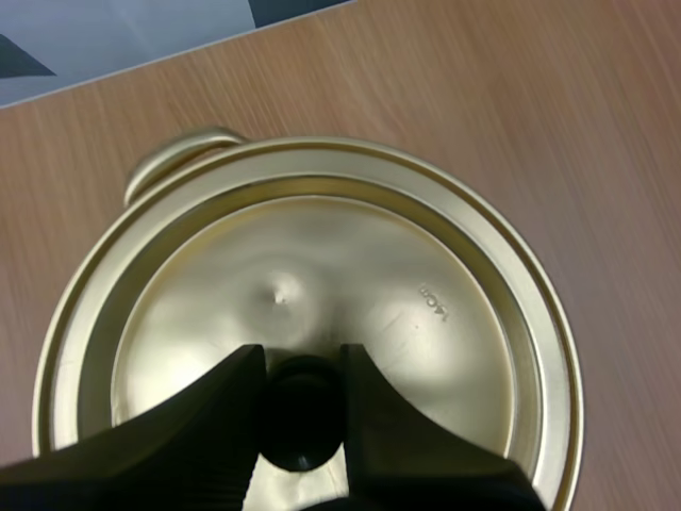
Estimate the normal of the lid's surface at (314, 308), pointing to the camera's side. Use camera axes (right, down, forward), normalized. (-0.01, -0.09, -1.00)
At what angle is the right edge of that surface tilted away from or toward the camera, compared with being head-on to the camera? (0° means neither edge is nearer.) 4° toward the camera
